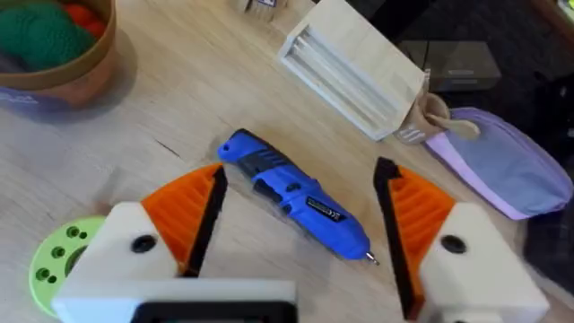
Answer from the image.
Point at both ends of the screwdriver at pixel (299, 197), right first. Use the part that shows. (374, 262) and (228, 136)
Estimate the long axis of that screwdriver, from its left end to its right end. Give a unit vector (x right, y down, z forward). (0.76, 0.66, 0.00)
